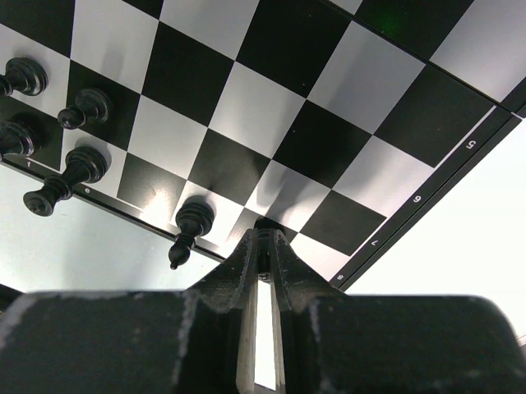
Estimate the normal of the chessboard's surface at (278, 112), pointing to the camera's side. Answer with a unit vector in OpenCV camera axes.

(-0.15, 0.56, -0.81)

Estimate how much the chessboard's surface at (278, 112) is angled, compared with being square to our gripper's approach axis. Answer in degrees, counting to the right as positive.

-8

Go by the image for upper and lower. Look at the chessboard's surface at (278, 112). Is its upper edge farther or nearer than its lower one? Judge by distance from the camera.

nearer

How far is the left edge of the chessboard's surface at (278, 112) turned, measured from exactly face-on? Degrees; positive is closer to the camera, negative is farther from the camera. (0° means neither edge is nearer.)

-7

